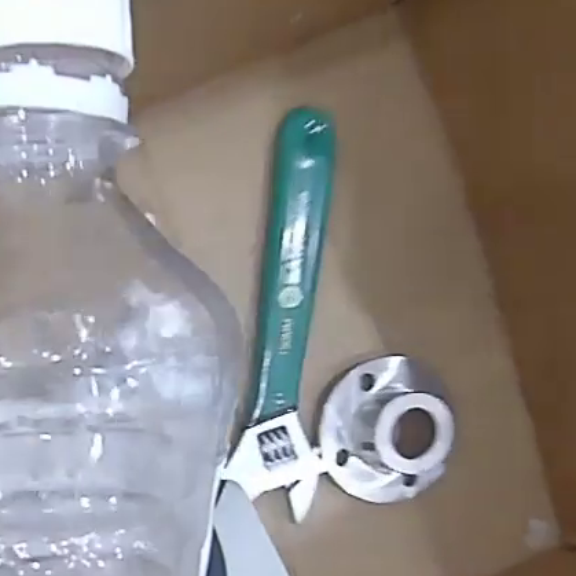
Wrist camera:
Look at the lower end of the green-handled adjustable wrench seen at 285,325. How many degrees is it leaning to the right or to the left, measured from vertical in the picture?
6 degrees to the left
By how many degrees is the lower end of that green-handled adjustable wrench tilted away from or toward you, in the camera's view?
8 degrees toward me
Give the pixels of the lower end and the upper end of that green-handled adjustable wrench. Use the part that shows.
264,517 and 306,108
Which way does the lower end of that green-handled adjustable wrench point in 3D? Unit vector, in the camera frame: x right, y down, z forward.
x=-0.06, y=0.98, z=-0.18
